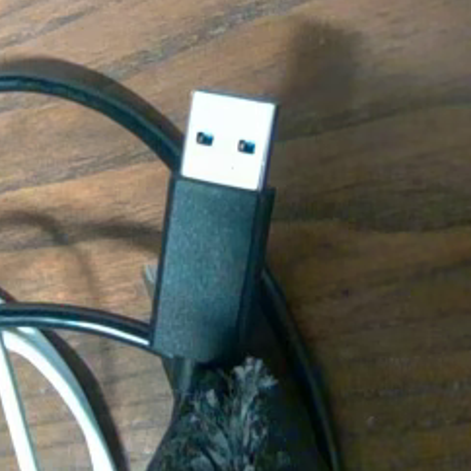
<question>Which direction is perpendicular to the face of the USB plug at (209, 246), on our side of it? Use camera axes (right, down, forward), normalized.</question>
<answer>[-0.18, 0.15, -0.97]</answer>
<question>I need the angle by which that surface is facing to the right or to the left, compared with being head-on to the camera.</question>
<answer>to the left by 13°</answer>
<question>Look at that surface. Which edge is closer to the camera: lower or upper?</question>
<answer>the upper edge</answer>
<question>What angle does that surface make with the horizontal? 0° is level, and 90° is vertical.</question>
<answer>16°</answer>
